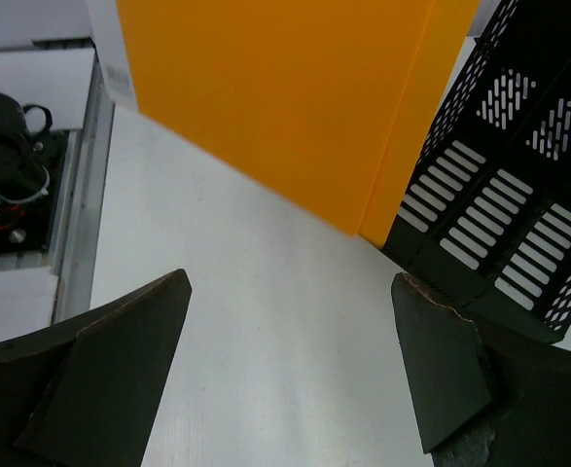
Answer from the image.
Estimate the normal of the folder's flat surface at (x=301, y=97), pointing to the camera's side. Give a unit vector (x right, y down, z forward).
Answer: [-0.60, 0.54, -0.59]
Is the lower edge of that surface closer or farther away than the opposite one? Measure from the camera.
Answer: farther away
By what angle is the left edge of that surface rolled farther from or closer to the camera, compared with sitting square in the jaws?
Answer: farther from the camera by 34°
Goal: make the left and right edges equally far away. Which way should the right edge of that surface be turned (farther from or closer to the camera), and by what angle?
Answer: turn it farther from the camera by 37°
